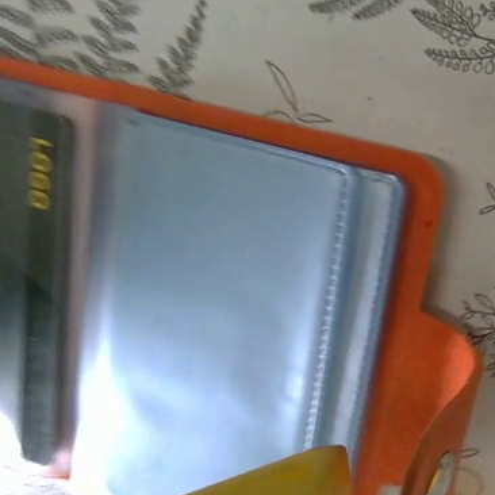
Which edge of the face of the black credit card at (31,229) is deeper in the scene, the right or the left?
left
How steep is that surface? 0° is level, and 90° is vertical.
1 degree
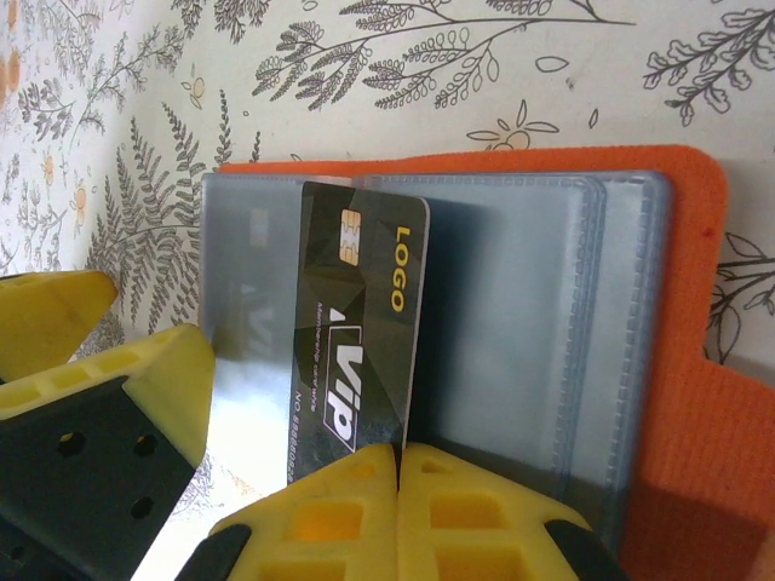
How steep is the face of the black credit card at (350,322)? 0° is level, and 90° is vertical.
12 degrees
